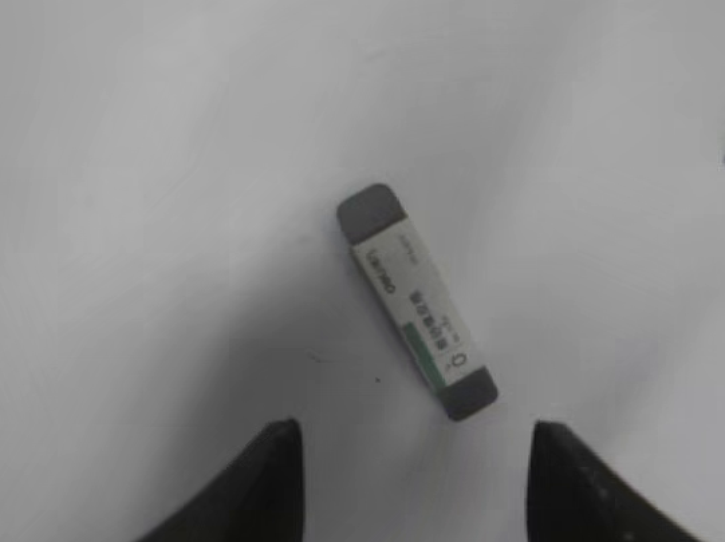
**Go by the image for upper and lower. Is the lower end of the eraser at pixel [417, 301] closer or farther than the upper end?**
Farther

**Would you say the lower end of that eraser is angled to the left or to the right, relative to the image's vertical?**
Right

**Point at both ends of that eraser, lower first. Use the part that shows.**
[478, 411] and [358, 193]

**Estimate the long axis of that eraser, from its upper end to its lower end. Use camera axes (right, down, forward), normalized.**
[0.48, 0.86, 0.19]

